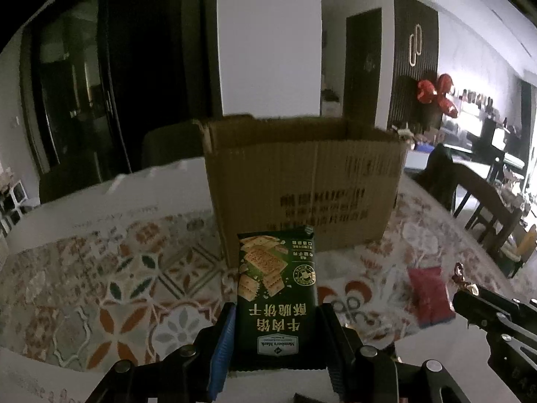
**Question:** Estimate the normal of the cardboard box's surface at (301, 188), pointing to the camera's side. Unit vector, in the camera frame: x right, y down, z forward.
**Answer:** (0.23, 0.52, -0.83)

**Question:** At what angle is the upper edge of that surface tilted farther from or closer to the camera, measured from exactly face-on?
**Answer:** closer to the camera by 30°

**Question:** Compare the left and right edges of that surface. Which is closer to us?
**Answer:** the left edge

